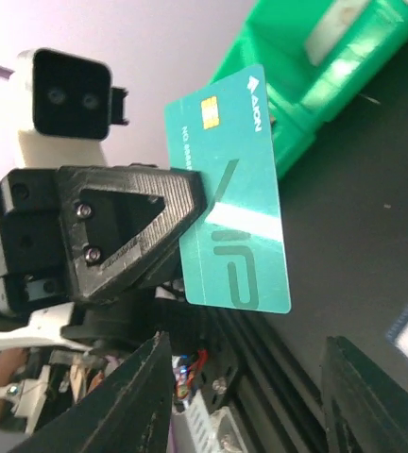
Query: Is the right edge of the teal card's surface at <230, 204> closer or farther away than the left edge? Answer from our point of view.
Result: Closer
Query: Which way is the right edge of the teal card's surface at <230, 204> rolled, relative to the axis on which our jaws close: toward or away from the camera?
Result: Toward
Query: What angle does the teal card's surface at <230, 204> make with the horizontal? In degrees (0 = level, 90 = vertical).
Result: 29 degrees
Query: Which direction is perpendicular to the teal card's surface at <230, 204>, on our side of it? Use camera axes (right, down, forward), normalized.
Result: [-0.74, 0.11, -0.67]
